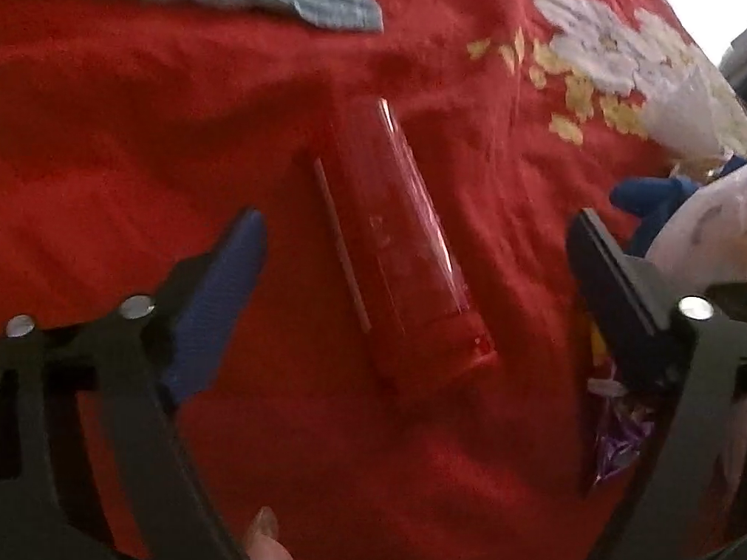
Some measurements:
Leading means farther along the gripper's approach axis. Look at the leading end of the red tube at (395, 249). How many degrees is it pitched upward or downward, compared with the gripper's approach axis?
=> Upward by 35 degrees.
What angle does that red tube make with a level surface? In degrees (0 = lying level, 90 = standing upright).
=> 2 degrees.
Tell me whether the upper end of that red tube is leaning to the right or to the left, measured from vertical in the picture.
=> To the left.
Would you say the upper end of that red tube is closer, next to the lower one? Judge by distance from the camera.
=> No.
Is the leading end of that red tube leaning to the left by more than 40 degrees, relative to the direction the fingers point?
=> No.
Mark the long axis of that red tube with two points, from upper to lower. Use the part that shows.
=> (347, 98) and (449, 396)
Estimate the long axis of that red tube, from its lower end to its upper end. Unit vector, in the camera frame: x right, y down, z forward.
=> [-0.28, -0.92, 0.29]
